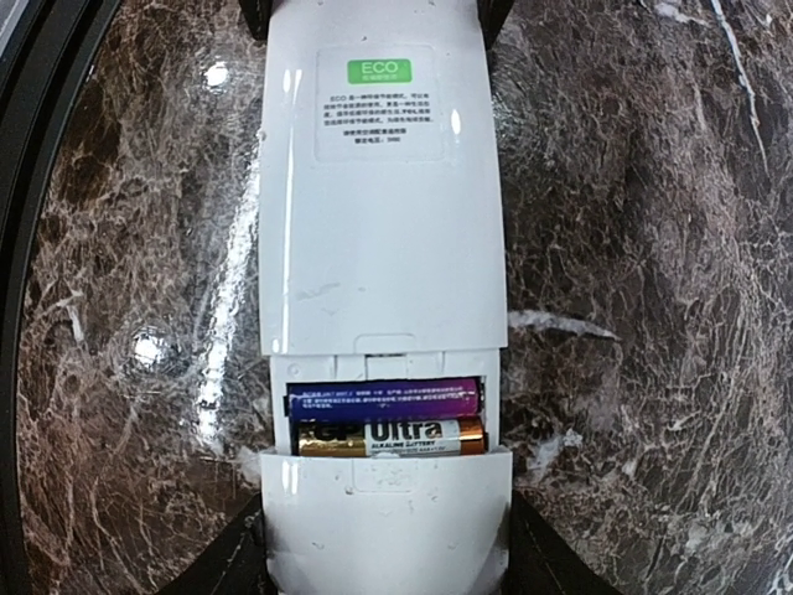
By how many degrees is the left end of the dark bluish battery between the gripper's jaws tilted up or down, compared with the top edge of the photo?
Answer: 3 degrees down.
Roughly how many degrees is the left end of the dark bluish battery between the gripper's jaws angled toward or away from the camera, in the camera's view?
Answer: 1 degree toward the camera.
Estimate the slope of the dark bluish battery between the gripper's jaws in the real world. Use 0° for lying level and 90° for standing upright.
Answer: 1 degree.
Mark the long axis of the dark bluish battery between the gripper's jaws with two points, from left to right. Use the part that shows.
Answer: (288, 405) and (479, 394)
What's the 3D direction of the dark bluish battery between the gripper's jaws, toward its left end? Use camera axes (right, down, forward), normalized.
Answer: (-1.00, 0.05, -0.06)
